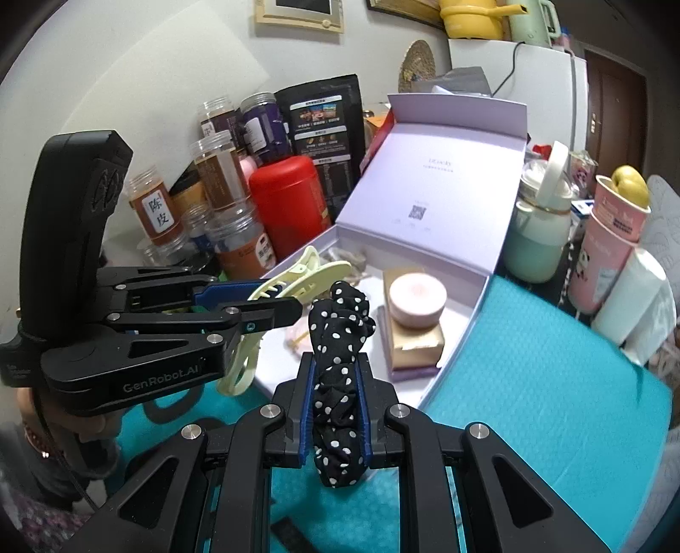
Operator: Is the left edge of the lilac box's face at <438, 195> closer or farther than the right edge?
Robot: farther
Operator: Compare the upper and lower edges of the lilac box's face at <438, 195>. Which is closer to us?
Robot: the lower edge
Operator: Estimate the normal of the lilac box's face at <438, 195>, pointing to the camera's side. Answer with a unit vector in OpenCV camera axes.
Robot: x=-0.48, y=-0.34, z=-0.81
